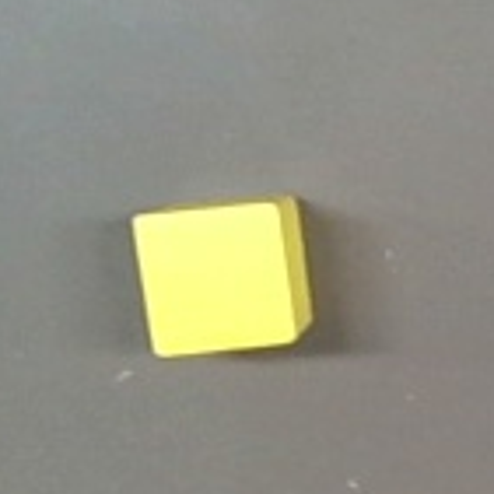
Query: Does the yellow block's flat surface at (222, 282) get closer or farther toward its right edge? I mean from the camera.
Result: closer
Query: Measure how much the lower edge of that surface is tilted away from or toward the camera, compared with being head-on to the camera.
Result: 6° away
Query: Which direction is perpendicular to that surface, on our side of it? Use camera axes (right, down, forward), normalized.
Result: (-0.16, 0.08, -0.98)
